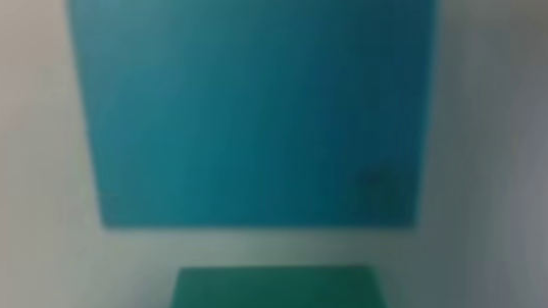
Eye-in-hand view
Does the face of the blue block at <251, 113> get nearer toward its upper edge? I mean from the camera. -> Yes
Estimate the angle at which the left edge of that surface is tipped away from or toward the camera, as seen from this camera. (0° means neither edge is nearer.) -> 3° toward
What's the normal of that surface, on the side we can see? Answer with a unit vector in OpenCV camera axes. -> [0.09, 0.24, -0.97]
